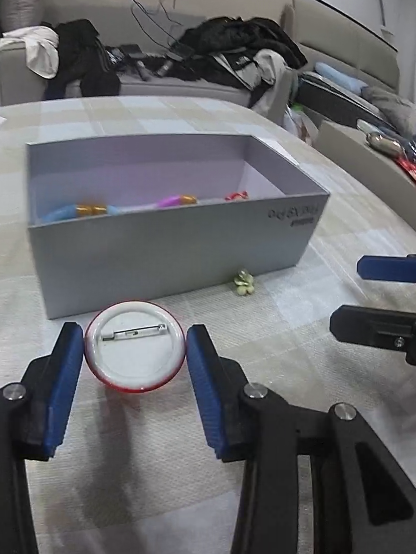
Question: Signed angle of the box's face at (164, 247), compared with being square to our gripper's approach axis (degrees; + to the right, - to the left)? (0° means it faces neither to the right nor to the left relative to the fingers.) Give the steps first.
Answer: Normal (right, down, forward): x=0.46, y=0.70, z=-0.55
Fingers: x=-0.24, y=-0.32, z=0.92
Result: 20

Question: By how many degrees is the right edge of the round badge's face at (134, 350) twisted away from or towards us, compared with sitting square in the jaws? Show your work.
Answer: Normal (right, down, forward): x=0.18, y=-0.60, z=-0.78
Line between the fingertips: x=0.97, y=0.00, z=0.25
Result: 1 deg towards us

